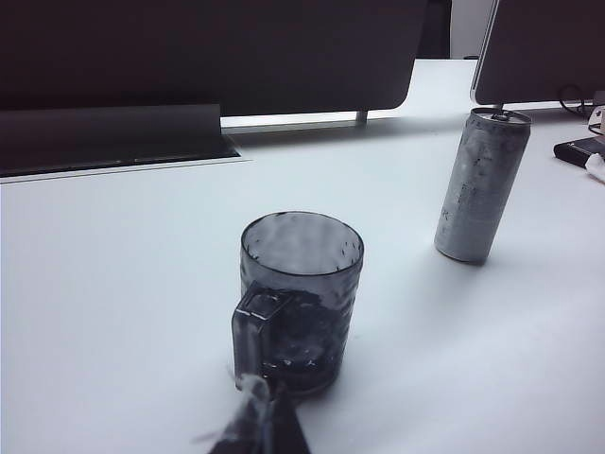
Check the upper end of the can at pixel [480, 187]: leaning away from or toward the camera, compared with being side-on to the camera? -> toward
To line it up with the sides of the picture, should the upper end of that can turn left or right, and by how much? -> turn it 16° left
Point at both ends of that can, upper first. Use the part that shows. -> [502, 109] and [460, 260]
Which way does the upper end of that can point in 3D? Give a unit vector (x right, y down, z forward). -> [0.04, -0.86, -0.51]
